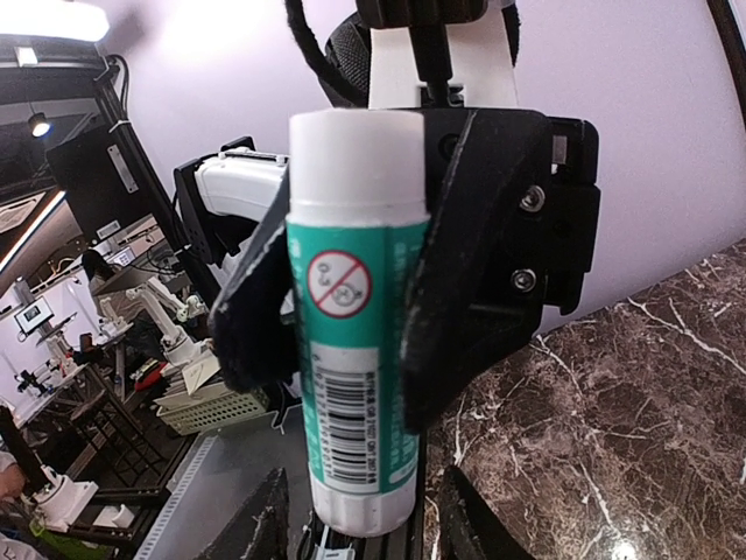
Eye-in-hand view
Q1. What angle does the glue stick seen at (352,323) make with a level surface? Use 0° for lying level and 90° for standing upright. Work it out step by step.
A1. Ends: upper (346,109); lower (361,537)
Axis, lower to upper (right, down, forward): x=-0.02, y=-0.96, z=-0.27
Up: x=-0.43, y=-0.84, z=-0.32
Result: 65°

